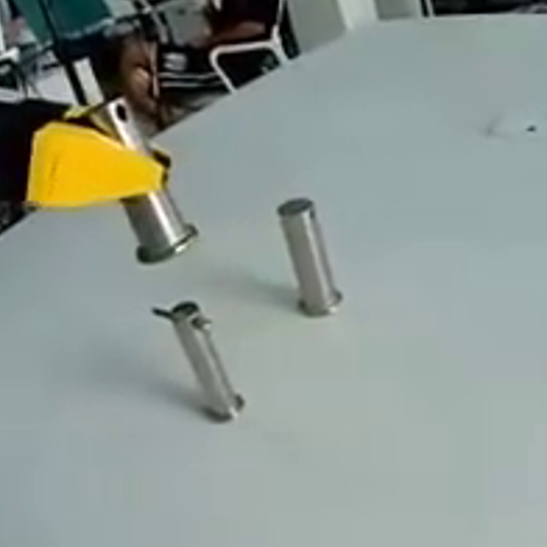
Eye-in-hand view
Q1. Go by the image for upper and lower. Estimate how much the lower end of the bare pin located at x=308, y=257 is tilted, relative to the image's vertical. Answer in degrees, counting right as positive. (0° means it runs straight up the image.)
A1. 14

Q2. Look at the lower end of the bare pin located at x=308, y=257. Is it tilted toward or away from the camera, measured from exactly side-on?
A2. away

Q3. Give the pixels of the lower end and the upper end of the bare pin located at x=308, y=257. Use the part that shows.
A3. x=322, y=315 and x=293, y=199

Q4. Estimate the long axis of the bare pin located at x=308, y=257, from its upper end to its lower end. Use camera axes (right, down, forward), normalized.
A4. [0.24, 0.84, 0.49]

